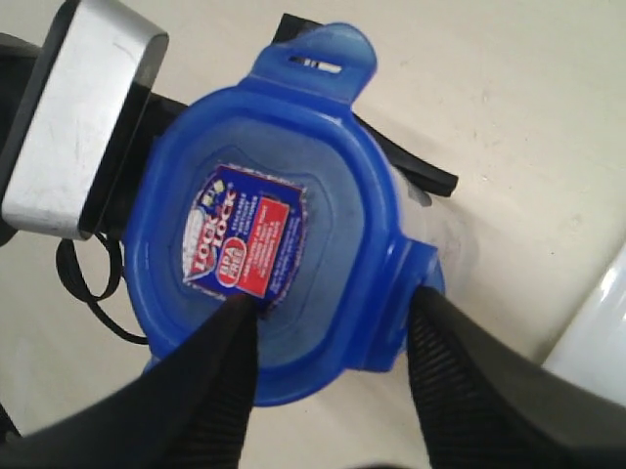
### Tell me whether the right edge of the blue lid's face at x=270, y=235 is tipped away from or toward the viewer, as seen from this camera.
toward the viewer

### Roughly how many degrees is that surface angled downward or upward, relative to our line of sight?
1° upward

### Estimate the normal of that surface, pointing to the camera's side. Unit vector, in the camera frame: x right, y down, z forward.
x=-0.34, y=-0.02, z=-0.94

